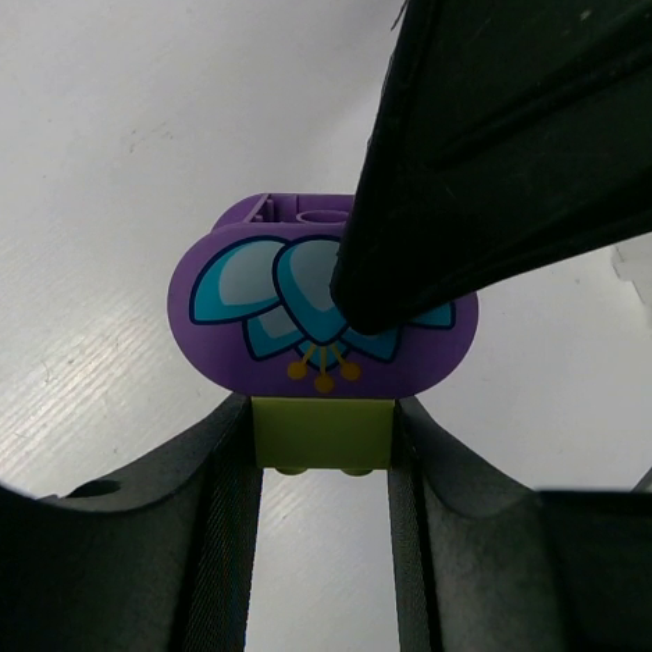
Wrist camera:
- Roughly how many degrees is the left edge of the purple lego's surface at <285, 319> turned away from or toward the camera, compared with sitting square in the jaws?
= Toward by 1 degree.
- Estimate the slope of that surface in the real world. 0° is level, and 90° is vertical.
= 23 degrees.
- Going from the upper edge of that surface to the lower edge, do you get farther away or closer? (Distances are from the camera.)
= Farther away.
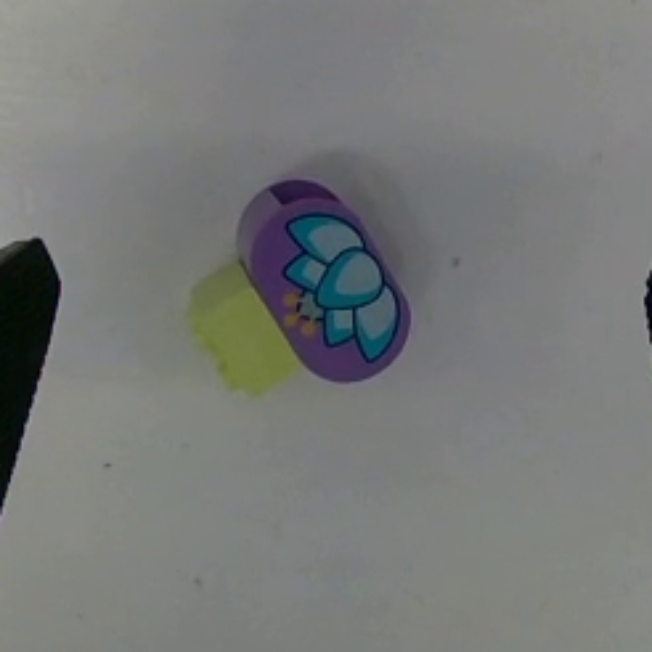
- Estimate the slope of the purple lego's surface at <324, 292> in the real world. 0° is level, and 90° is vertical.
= 0 degrees.
